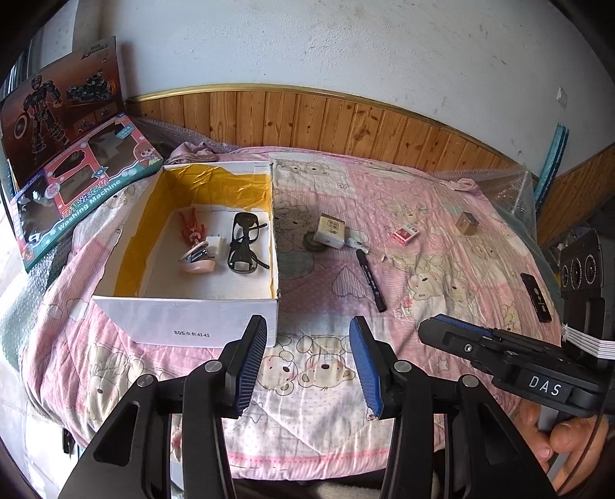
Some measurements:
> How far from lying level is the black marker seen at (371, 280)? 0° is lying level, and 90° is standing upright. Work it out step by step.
Ends: upper (358, 249); lower (383, 311)
Axis, lower to upper (right, down, forward): x=-0.17, y=-0.71, z=0.68
Up: x=0.13, y=-0.69, z=-0.71
Result: 1 degree
